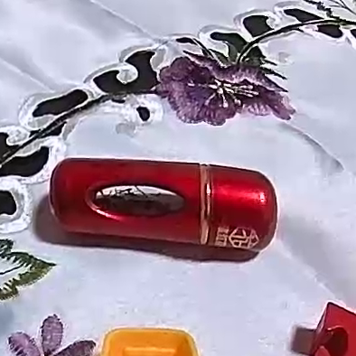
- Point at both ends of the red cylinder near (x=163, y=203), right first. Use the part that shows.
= (x=276, y=215) and (x=49, y=197)
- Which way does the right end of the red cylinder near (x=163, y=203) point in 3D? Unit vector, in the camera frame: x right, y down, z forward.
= (1.00, 0.04, 0.00)
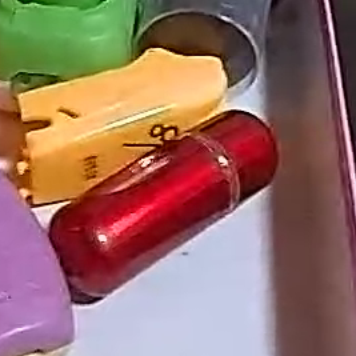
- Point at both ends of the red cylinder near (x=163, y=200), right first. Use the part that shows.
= (x=270, y=130) and (x=58, y=273)
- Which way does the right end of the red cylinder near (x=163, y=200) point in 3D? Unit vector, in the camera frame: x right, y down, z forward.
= (0.73, -0.47, 0.50)
